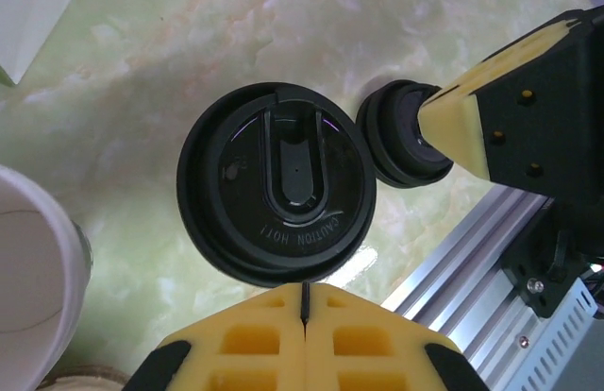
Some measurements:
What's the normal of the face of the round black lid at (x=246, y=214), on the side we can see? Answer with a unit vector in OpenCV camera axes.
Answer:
x=0.35, y=-0.08, z=-0.93
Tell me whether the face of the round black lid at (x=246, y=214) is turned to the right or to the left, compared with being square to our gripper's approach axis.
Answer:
right
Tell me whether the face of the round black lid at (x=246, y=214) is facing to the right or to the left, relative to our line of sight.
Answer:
right
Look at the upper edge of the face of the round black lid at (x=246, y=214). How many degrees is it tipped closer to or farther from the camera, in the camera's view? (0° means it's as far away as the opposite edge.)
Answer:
farther by 2°
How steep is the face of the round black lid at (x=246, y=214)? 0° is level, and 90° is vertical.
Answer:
1°
